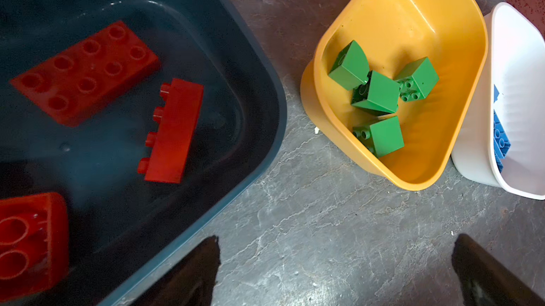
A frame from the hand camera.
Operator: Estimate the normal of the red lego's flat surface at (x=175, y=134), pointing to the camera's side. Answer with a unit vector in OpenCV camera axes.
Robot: x=0.22, y=0.00, z=-0.98
